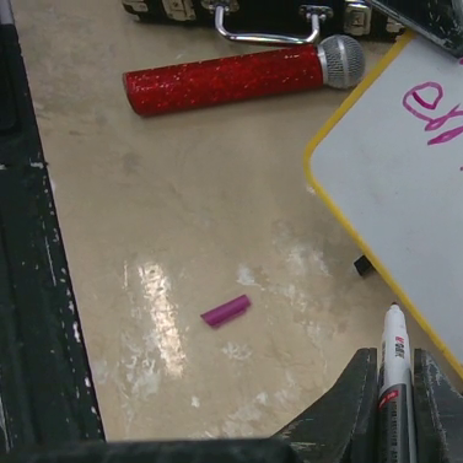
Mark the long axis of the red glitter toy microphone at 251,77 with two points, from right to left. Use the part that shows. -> 364,58 and 128,98
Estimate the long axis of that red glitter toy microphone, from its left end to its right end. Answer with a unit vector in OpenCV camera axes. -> x=0.96, y=-0.25, z=-0.11
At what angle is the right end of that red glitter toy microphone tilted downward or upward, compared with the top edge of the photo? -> 10° upward
